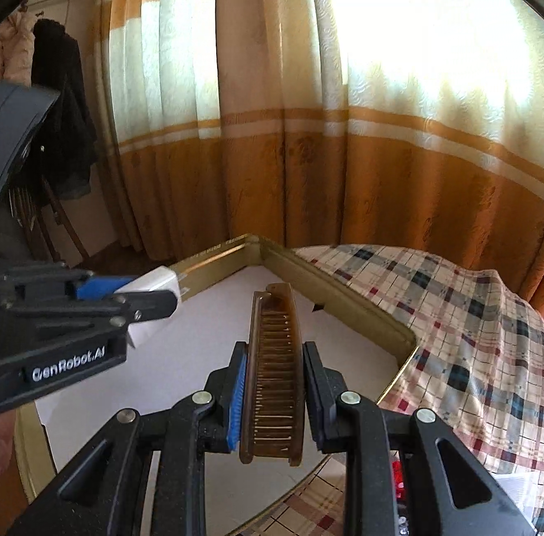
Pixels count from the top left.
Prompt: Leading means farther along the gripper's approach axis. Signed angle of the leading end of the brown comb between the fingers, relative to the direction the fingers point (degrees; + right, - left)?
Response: -1

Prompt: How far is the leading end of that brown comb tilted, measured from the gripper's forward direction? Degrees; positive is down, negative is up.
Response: -22

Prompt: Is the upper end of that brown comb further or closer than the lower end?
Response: further

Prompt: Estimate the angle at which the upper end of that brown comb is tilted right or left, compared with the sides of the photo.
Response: left by 1°

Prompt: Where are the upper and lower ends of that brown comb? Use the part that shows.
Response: x=272, y=283 and x=275, y=466

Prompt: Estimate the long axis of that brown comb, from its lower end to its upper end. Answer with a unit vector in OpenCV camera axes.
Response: (-0.01, -0.55, 0.83)

